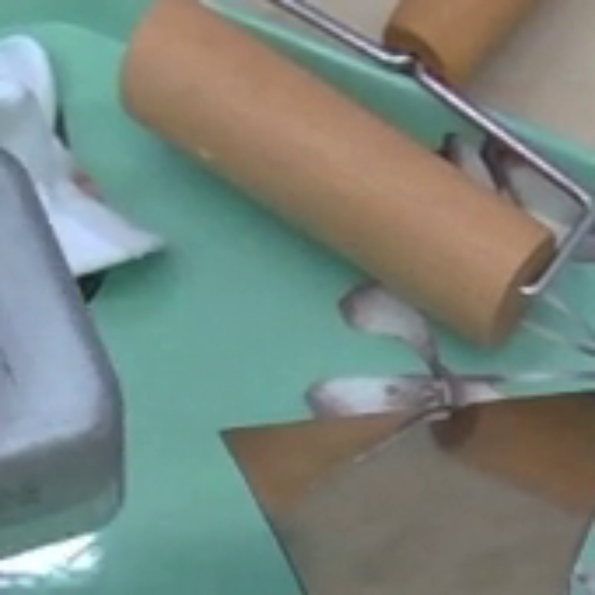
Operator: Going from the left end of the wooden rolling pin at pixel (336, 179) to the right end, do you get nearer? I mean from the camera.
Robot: yep
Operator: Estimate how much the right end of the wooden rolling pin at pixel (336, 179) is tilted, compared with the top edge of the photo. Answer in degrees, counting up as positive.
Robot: -30
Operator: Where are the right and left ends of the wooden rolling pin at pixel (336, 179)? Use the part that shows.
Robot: (532, 294) and (126, 56)
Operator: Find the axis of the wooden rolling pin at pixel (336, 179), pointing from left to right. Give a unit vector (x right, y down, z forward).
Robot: [0.82, 0.45, -0.36]
